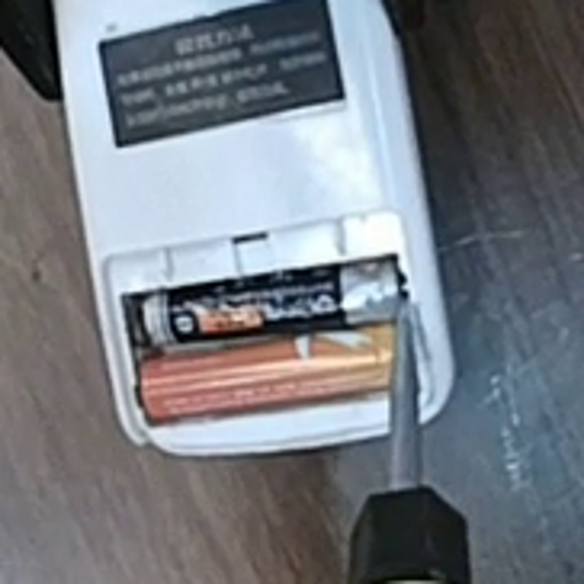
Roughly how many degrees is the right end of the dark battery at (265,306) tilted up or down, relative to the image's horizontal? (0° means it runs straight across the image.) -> Up by 7 deg
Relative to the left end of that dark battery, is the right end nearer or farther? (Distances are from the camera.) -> Nearer
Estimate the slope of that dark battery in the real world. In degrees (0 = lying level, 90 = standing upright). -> 10 deg
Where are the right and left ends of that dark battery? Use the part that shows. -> (401,289) and (130,323)
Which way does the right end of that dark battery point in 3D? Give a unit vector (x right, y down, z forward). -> x=0.97, y=-0.13, z=-0.21
